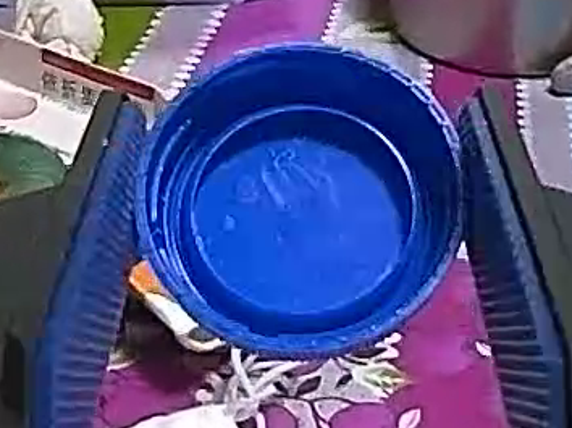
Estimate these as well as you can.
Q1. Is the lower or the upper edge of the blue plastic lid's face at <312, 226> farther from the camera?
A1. Upper

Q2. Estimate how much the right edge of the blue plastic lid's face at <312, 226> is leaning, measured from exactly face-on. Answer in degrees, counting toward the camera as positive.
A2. 1

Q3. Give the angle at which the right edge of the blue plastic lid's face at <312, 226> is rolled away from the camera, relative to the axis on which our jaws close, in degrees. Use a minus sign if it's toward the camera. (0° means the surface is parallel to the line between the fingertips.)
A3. -1

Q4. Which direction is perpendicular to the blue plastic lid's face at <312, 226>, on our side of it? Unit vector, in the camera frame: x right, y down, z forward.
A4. (-0.04, -0.43, -0.90)

